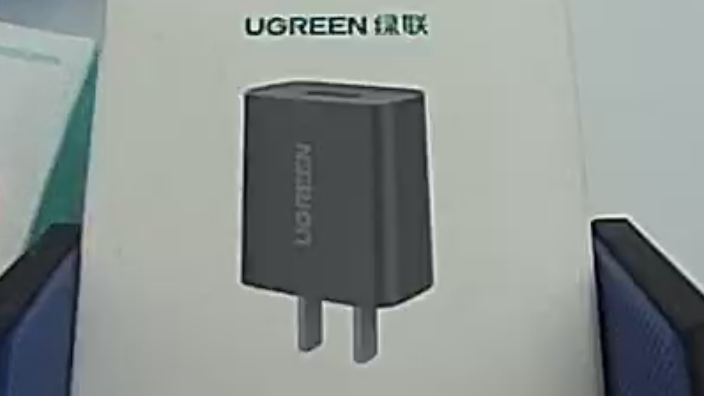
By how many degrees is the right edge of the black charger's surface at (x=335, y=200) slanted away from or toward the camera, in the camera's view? 1 degree toward the camera
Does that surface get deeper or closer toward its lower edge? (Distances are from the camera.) Closer
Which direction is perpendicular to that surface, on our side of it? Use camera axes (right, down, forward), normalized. x=-0.01, y=-0.43, z=-0.90
